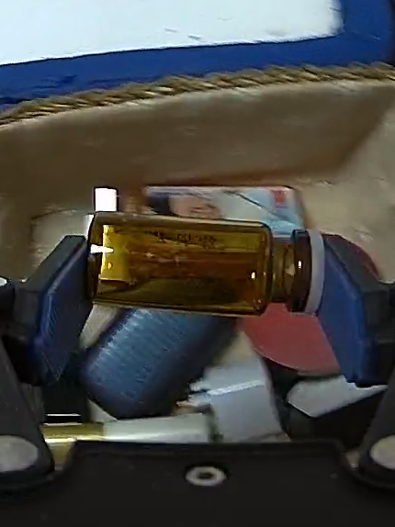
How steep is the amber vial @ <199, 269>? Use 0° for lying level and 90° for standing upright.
2°.

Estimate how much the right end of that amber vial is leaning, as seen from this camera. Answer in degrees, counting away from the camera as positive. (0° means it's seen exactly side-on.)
2

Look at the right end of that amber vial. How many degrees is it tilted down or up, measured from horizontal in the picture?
Down by 3°.

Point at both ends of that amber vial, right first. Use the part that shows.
<311, 273> and <86, 261>

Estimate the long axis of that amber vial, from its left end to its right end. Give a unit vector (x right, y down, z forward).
x=1.00, y=0.06, z=0.02

